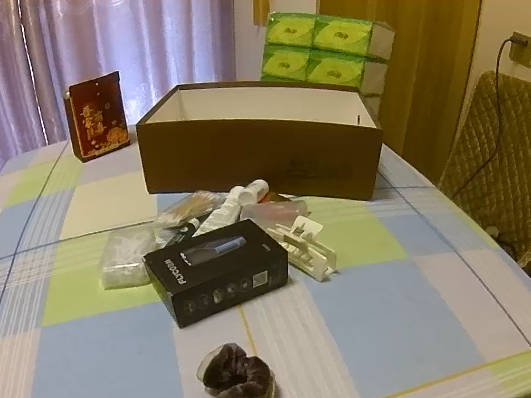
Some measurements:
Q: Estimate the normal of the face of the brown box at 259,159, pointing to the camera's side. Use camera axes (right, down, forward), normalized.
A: x=-0.04, y=0.53, z=-0.85
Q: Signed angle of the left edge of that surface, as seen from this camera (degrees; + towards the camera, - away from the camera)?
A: -3
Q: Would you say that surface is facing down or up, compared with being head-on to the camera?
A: Down
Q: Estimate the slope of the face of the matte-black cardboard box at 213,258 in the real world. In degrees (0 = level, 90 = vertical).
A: 1°
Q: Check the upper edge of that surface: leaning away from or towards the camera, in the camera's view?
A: Away from the camera
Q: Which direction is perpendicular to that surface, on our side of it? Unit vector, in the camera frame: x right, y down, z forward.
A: x=0.02, y=-0.87, z=-0.49
